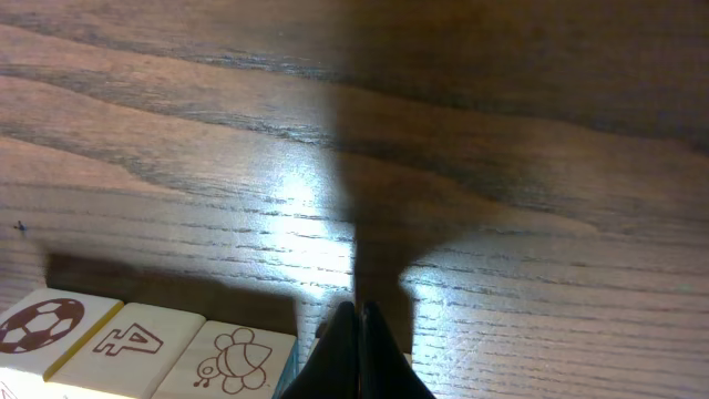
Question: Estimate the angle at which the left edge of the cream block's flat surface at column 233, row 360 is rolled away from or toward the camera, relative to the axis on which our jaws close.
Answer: 4 degrees toward the camera

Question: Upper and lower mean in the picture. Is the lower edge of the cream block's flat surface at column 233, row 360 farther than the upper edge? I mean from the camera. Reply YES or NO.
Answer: NO

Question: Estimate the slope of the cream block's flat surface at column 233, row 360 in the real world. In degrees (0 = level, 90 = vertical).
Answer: 90 degrees

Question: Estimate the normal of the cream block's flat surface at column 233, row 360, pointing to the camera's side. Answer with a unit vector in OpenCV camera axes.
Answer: [0.08, -0.89, -0.44]

